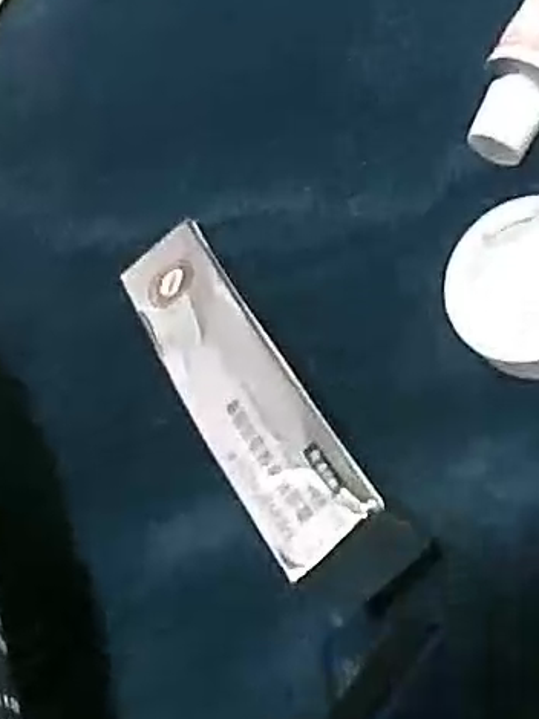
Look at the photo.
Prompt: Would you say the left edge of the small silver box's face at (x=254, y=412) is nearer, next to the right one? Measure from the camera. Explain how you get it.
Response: Normal (right, down, forward): x=-0.48, y=-0.49, z=-0.72
Result: no

